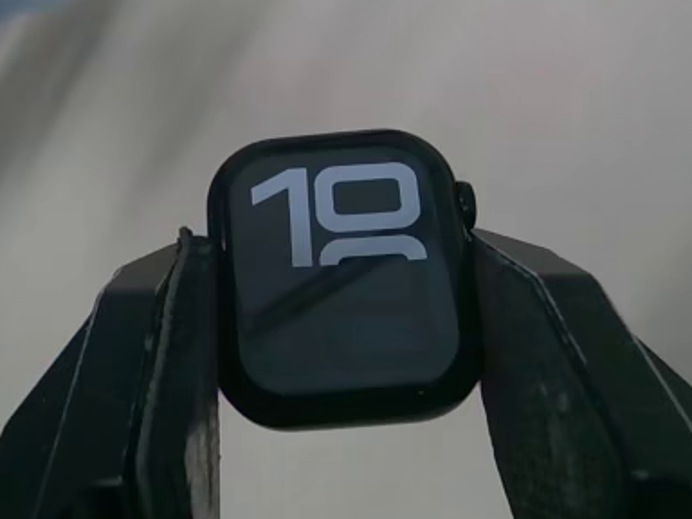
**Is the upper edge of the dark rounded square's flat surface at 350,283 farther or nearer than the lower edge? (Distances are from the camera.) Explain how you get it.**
Normal (right, down, forward): x=0.06, y=-0.38, z=-0.92
Result: farther

